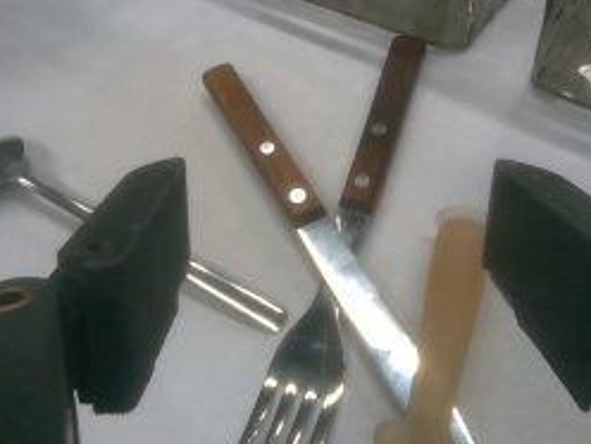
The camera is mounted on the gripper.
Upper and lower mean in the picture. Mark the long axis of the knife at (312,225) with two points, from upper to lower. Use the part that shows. (214,66) and (420,398)
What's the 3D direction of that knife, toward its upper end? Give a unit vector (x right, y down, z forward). (-0.46, -0.75, 0.47)
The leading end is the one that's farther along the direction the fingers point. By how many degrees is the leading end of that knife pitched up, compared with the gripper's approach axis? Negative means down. 33
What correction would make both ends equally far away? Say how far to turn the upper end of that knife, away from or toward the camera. Turn it 31 deg toward the camera
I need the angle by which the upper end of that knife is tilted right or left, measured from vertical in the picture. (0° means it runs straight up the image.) 32 deg left
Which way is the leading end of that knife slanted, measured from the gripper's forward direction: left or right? Left
